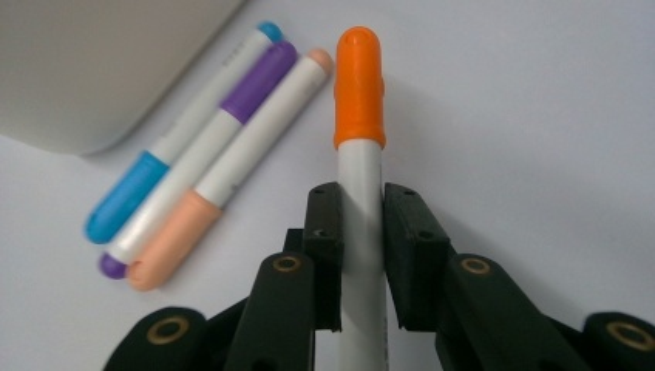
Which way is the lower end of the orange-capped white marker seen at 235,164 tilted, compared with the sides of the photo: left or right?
left
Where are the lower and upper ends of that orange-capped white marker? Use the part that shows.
136,289 and 325,52
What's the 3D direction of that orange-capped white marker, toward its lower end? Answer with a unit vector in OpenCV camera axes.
x=-0.58, y=0.79, z=-0.18
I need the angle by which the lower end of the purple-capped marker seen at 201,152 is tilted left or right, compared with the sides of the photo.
left by 40 deg
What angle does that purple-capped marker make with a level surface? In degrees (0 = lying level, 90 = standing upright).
1 deg
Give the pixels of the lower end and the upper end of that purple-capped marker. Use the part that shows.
101,273 and 291,45
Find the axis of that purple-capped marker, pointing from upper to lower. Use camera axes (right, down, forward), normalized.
x=-0.58, y=0.79, z=-0.17
